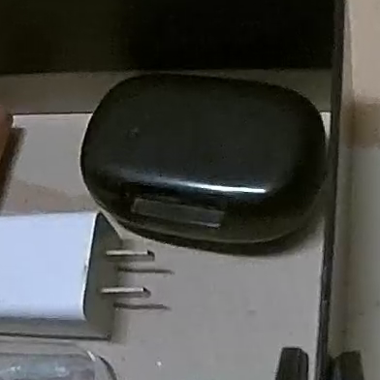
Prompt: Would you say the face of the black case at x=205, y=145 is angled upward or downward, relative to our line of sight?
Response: upward

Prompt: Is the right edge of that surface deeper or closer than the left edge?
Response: closer

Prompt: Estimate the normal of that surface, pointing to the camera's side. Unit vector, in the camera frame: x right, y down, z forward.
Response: (-0.25, -0.42, -0.87)

